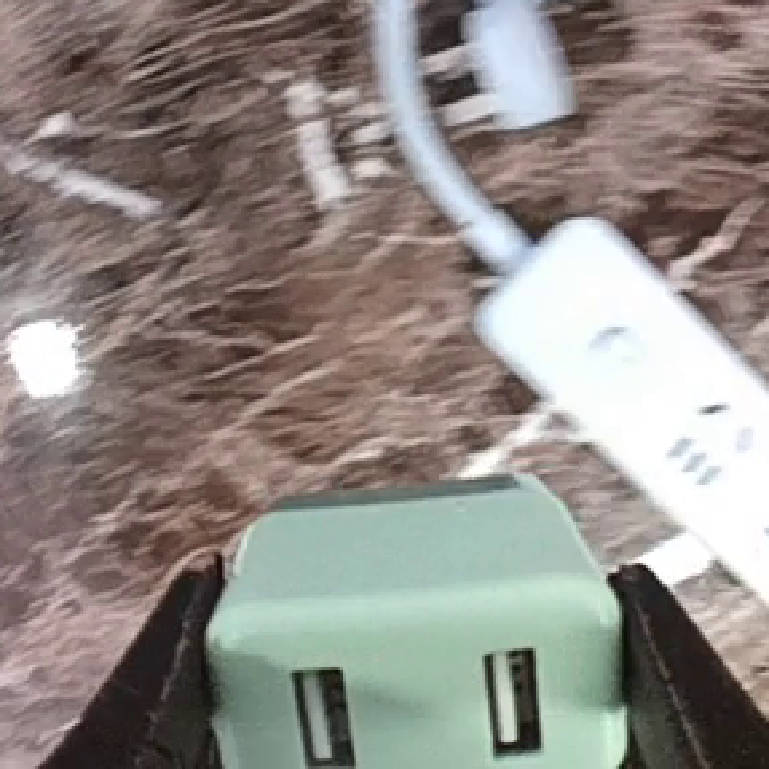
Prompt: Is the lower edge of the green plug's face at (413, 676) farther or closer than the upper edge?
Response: Farther.

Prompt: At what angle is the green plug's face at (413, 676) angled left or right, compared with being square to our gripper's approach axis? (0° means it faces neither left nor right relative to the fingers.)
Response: Right by 2 deg.

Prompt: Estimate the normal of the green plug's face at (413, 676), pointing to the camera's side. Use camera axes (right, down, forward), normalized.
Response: x=-0.01, y=0.15, z=-0.99

